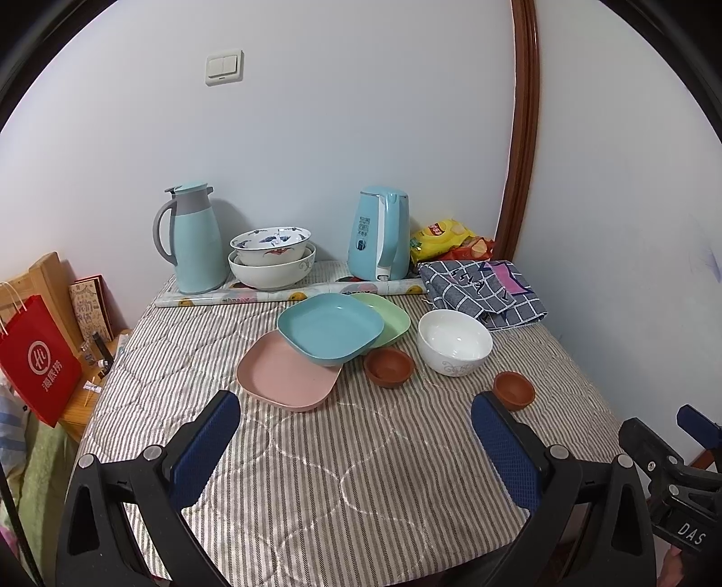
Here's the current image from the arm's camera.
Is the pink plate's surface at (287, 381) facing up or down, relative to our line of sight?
Up.
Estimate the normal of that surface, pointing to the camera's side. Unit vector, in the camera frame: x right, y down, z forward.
(0.03, -0.82, -0.58)
